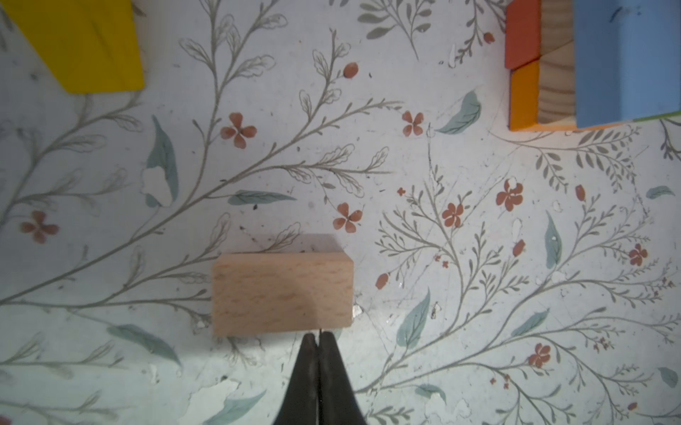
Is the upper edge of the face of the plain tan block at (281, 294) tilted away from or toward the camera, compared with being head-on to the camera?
Toward.
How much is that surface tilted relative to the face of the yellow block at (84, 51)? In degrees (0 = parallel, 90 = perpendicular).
45°.
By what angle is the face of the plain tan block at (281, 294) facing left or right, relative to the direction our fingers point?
10° right.
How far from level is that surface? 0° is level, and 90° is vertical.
1°.
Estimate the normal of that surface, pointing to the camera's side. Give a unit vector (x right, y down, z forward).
x=0.25, y=0.09, z=-0.96
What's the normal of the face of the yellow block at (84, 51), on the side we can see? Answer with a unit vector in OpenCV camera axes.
x=0.25, y=0.76, z=-0.60
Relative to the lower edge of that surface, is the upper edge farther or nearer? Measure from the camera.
Nearer.
